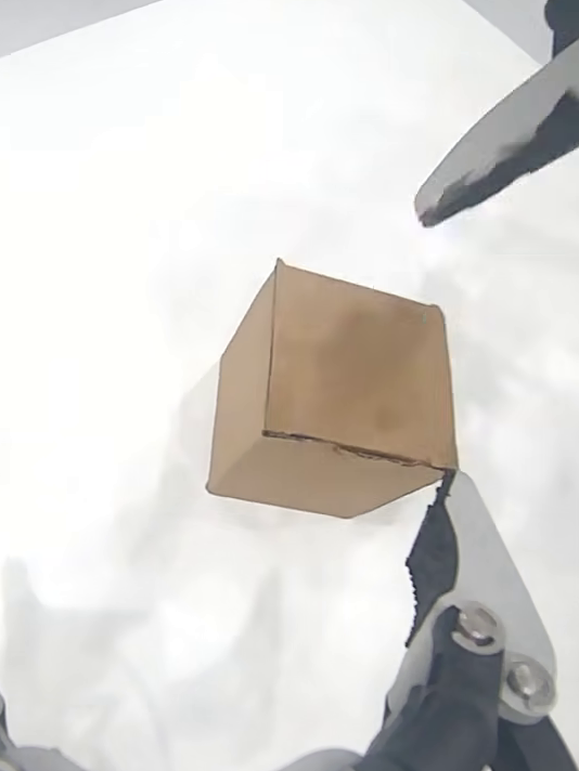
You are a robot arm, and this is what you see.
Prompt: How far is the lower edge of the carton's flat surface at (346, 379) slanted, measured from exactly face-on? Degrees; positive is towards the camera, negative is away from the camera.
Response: 29

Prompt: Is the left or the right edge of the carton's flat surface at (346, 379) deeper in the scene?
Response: right

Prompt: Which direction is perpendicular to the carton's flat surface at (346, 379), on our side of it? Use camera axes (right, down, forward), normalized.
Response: x=0.39, y=-0.42, z=-0.82

